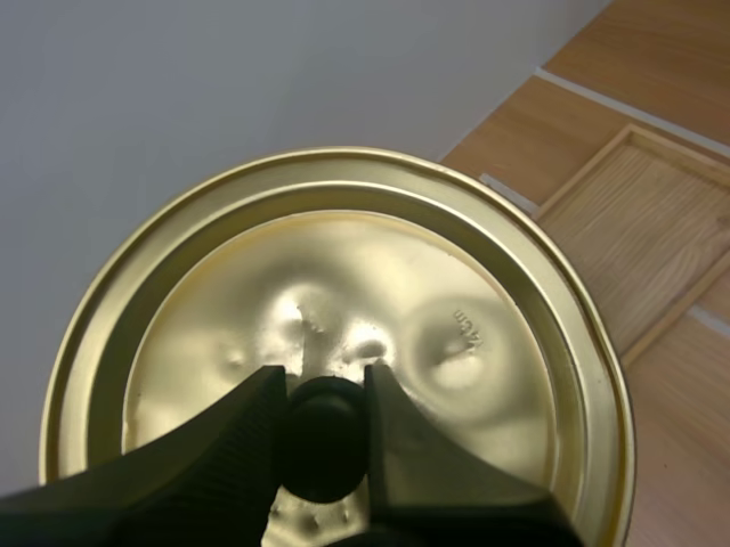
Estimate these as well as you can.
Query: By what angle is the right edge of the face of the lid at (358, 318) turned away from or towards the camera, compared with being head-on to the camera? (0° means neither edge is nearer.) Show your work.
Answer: Normal (right, down, forward): x=-0.10, y=-0.15, z=-0.98
Result: Towards the camera by 6°.
